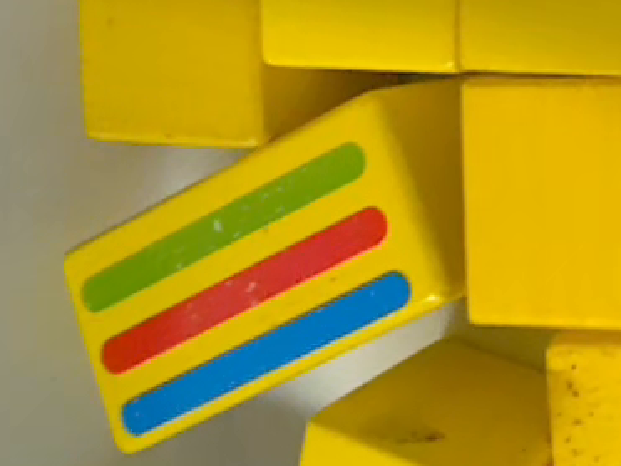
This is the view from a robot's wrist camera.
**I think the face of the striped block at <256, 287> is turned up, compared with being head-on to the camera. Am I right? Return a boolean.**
False

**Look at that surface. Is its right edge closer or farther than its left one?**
Closer

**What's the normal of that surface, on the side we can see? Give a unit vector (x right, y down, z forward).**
(-0.64, 0.17, -0.75)

